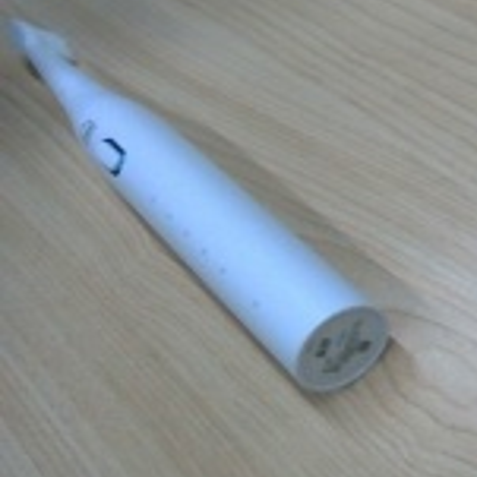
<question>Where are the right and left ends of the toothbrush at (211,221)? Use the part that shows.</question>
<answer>(365,371) and (6,25)</answer>
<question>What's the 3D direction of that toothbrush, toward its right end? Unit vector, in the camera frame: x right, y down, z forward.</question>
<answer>x=0.42, y=0.47, z=-0.78</answer>
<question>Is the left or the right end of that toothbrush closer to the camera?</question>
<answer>right</answer>
